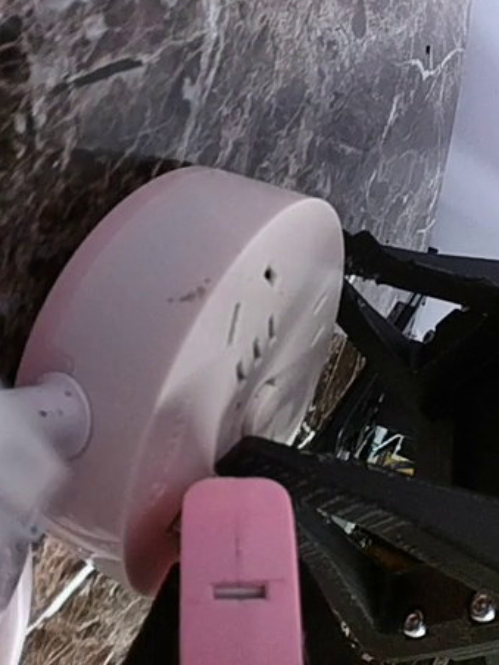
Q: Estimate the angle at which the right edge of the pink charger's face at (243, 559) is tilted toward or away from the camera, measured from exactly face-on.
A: 0°.
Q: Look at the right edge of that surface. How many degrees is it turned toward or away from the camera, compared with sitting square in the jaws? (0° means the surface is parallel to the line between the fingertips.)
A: 0°.
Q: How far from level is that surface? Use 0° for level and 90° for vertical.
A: 85°.
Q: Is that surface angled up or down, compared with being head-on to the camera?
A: Up.
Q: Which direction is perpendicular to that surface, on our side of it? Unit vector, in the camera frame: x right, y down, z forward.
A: (0.00, -0.64, -0.76)
